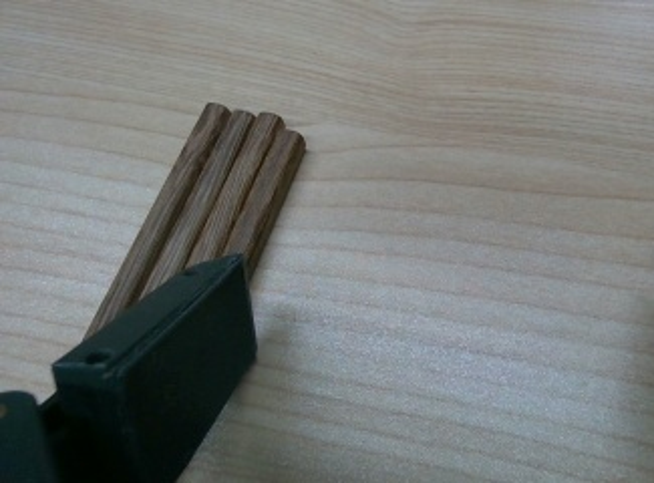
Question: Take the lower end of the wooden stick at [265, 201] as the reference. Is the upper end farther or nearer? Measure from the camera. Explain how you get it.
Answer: Ends: upper [297, 134]; lower [232, 271]
Axis, lower to upper (right, down, forward): (0.33, -0.87, 0.36)
Result: farther

